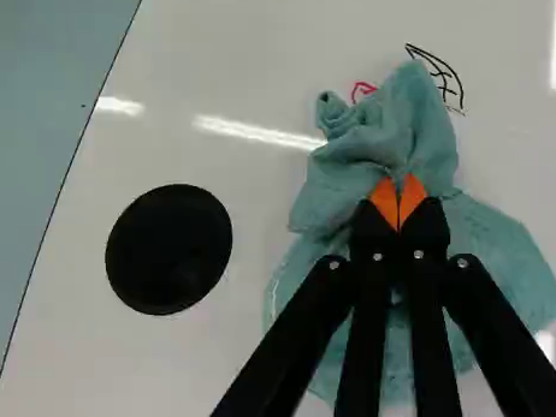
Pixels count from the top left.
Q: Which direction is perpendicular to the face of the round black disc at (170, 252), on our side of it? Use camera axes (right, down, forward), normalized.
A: (-0.32, -0.04, -0.95)
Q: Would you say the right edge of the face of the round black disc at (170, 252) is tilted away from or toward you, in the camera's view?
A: Toward me
